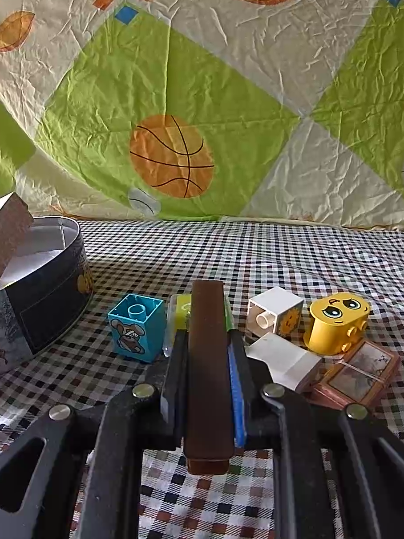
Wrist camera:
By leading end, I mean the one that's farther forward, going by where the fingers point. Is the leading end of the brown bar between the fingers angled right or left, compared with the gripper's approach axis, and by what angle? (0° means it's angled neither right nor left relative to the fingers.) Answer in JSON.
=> {"direction": "none", "degrees": 0}
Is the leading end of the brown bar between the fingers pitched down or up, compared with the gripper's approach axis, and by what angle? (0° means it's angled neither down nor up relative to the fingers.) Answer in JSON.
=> {"direction": "up", "degrees": 19}
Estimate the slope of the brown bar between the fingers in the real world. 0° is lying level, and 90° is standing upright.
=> 9 degrees
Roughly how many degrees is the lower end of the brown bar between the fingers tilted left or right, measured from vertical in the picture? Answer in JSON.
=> {"direction": "right", "degrees": 1}
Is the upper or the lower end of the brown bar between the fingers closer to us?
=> the lower end
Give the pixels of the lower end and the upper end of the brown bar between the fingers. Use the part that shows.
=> (209, 474) and (207, 280)
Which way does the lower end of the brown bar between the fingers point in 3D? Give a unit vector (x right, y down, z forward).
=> [-0.01, 0.57, -0.82]
